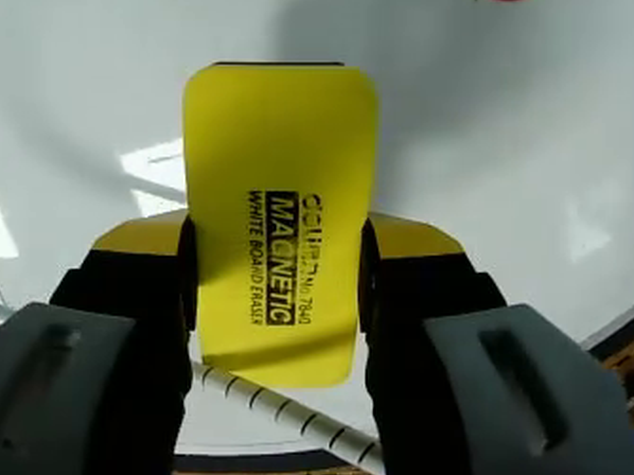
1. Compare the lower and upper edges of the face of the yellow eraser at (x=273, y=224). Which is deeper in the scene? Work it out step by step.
Normal (right, down, forward): (0.07, 0.44, -0.90)
Result: lower
